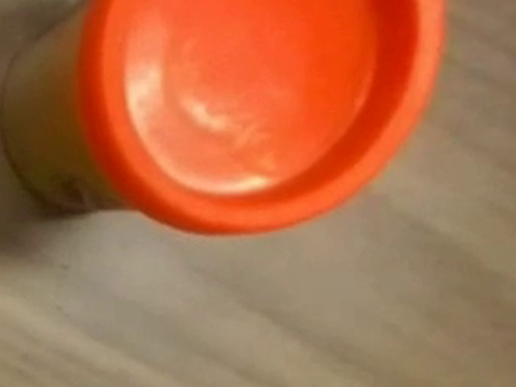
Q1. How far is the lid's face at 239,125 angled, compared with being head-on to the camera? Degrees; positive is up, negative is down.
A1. 7

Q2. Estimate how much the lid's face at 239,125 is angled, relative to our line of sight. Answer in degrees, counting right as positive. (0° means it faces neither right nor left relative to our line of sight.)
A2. 32

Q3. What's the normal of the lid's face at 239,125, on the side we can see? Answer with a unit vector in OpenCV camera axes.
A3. [0.54, -0.07, -0.84]

